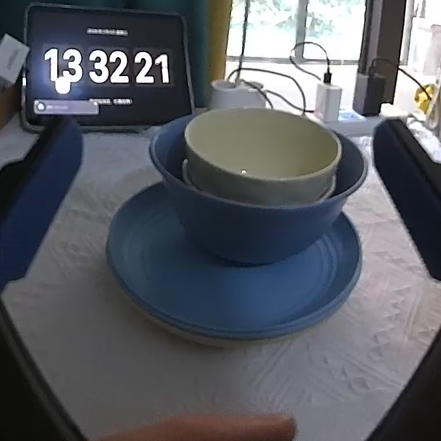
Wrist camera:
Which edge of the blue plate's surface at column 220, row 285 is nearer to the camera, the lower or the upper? the lower edge
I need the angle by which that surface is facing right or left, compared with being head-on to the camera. 6 degrees right
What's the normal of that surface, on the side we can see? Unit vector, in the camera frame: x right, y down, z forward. [0.09, -0.76, -0.64]
